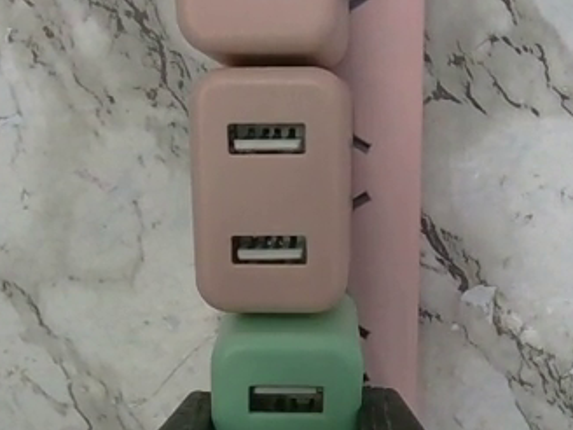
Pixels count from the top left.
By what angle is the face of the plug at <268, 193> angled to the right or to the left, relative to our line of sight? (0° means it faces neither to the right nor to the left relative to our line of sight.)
7° left
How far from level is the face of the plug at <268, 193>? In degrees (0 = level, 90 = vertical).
1°
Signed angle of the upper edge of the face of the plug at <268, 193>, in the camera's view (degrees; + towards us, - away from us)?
5
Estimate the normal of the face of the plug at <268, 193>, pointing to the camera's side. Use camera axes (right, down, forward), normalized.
x=-0.10, y=0.11, z=-0.99
